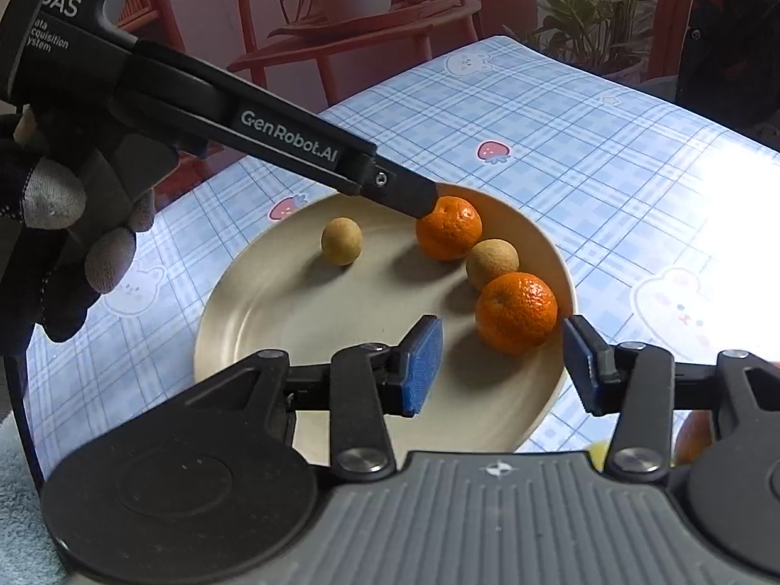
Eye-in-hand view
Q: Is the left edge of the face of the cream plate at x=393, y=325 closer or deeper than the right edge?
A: Deeper.
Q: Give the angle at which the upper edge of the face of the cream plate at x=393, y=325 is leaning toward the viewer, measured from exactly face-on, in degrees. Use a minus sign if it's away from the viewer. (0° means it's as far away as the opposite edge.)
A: -35
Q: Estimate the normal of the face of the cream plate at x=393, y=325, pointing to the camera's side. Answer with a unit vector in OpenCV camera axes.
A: [-0.24, -0.61, -0.75]
